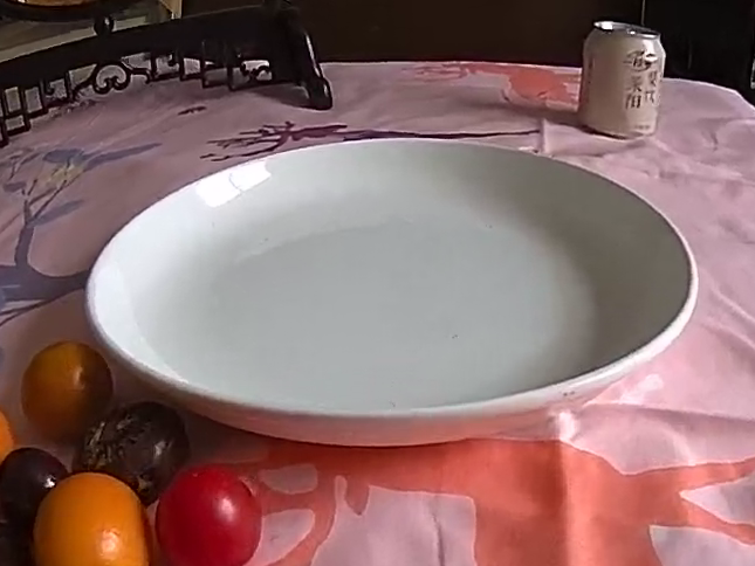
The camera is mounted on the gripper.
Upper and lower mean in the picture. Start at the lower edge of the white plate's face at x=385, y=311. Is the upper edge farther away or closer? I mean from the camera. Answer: Farther away
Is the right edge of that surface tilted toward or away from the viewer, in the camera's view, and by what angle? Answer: Toward by 4 degrees
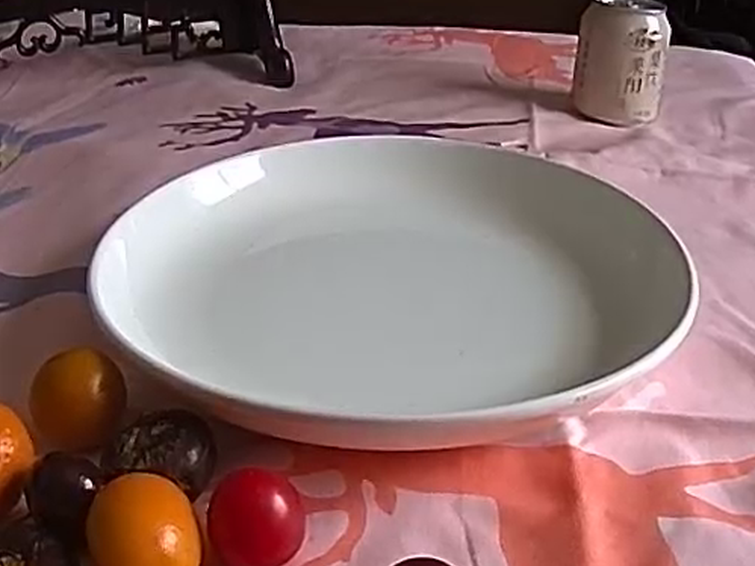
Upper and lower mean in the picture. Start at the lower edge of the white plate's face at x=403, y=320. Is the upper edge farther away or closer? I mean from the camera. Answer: Farther away
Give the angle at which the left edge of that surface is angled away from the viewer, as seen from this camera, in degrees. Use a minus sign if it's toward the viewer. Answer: -3
